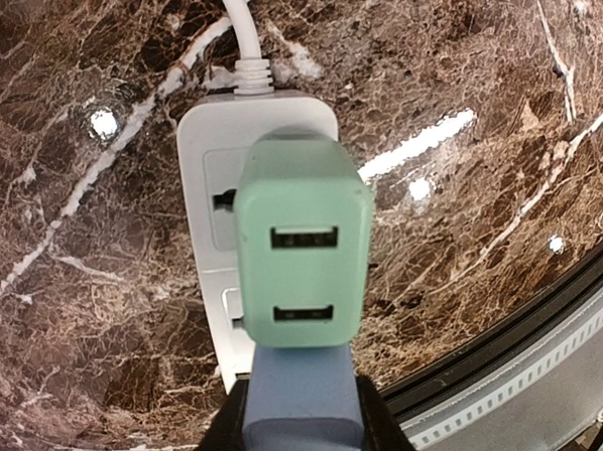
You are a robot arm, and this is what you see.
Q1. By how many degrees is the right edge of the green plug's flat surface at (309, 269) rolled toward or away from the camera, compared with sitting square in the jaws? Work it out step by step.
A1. Normal (right, down, forward): x=0.06, y=0.42, z=-0.91
Line between the fingertips: x=1.00, y=-0.02, z=-0.01
Result: away by 3°

